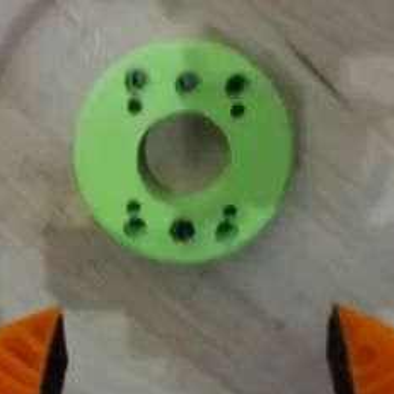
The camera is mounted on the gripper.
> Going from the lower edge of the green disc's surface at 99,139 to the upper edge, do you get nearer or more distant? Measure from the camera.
nearer
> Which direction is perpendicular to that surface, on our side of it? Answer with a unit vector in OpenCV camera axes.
[0.04, 0.25, -0.97]
